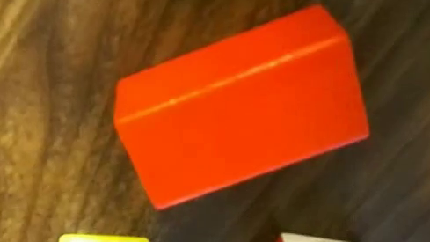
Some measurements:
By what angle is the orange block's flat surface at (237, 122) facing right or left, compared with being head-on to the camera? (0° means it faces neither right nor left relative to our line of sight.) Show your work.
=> Normal (right, down, forward): (0.08, 0.40, -0.91)
Result: right by 7°
